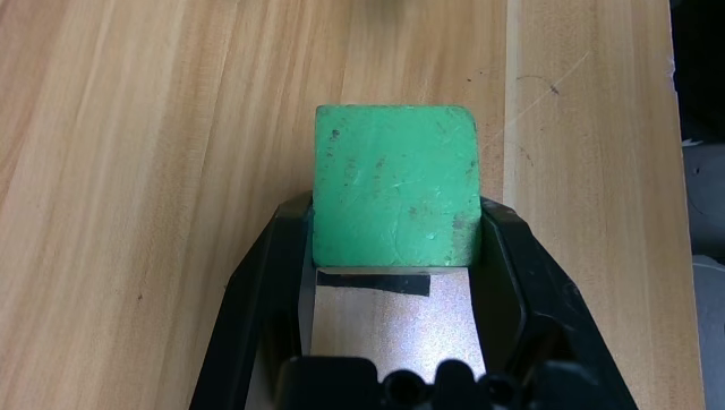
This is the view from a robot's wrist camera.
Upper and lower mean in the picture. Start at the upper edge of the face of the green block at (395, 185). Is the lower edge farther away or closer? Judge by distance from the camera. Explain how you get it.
Normal (right, down, forward): [0.00, -0.21, -0.98]
Result: closer

